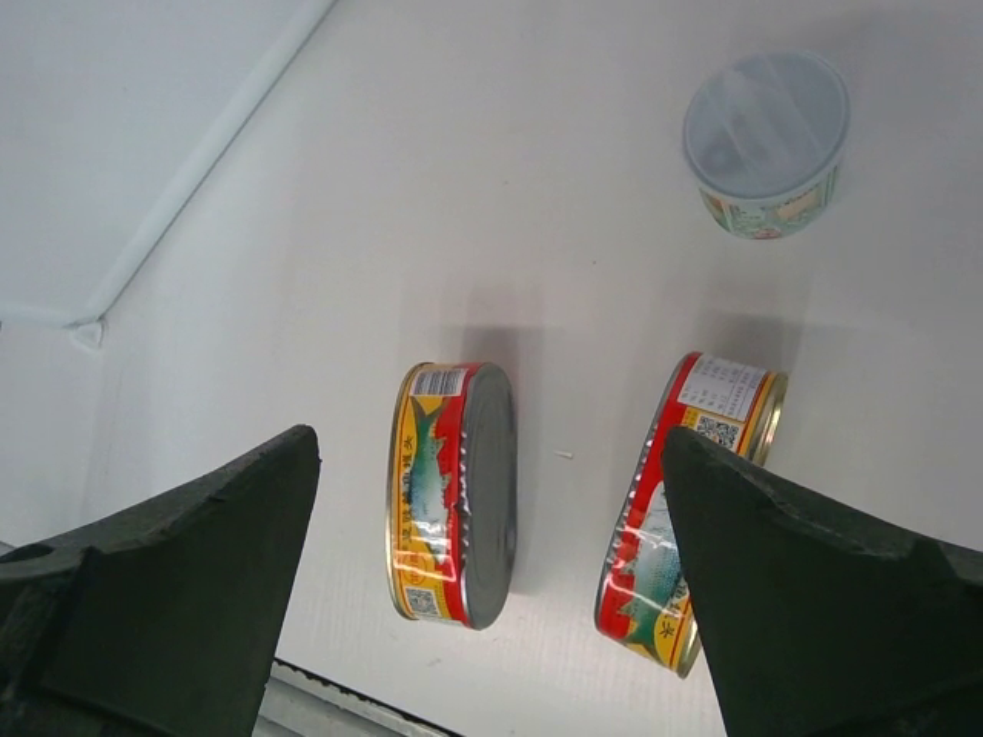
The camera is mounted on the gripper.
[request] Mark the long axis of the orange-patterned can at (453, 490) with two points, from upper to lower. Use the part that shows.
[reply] (456, 362) and (450, 628)
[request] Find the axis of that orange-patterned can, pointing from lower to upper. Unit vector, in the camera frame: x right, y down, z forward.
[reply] x=0.01, y=-0.99, z=0.12
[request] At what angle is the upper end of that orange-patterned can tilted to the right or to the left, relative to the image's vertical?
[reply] 1° right
